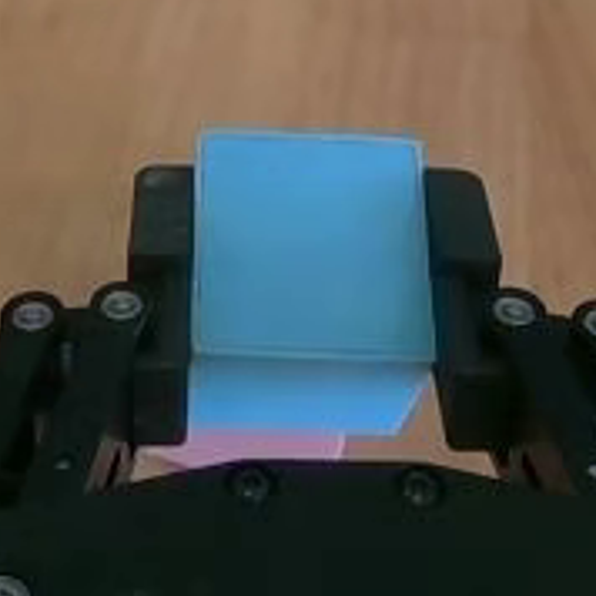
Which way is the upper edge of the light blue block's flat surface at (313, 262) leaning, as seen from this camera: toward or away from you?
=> Away
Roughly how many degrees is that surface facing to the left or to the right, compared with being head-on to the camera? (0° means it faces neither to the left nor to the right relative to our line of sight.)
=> 7° right
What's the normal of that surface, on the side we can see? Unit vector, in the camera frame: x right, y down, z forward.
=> x=0.11, y=-0.40, z=-0.91
